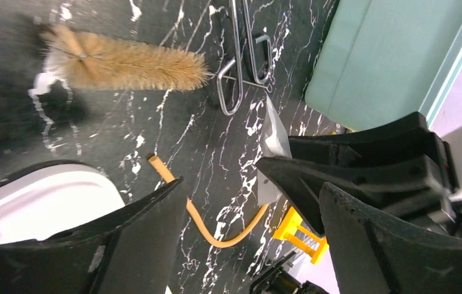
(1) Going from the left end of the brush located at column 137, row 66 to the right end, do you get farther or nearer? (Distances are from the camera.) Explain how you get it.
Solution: Ends: right column 213, row 73; left column 43, row 57
Axis, left to right (right, down, forward): x=0.62, y=-0.16, z=0.77
Result: Farther.
